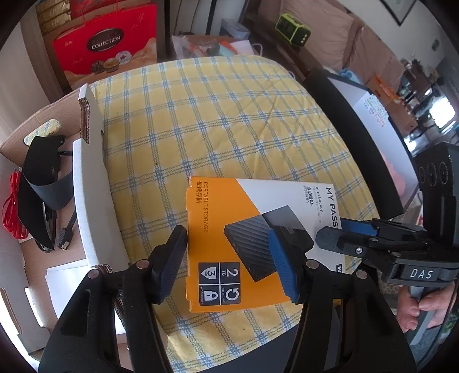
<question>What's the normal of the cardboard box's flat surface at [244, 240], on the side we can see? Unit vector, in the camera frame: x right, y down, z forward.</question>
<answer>x=0.20, y=-0.35, z=-0.91</answer>
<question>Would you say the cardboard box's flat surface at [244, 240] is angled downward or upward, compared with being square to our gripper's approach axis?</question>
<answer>up</answer>
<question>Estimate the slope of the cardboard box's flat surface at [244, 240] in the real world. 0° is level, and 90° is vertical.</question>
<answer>1°</answer>
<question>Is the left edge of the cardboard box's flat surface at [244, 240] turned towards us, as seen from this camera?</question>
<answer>yes</answer>
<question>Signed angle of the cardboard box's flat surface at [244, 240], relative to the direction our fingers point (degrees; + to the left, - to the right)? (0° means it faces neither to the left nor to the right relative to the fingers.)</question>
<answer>-13</answer>
